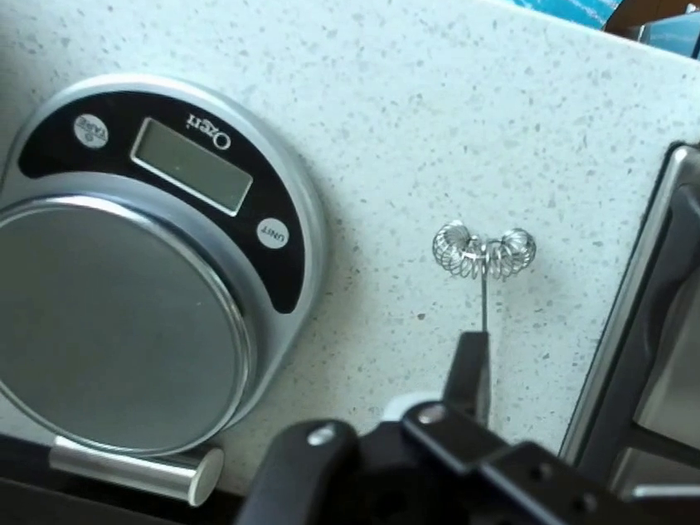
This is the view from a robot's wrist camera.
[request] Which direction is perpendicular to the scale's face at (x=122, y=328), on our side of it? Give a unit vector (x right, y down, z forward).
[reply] (-0.29, 0.35, -0.89)
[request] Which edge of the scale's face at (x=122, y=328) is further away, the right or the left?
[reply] The left edge
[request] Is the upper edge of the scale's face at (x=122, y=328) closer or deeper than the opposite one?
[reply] Closer
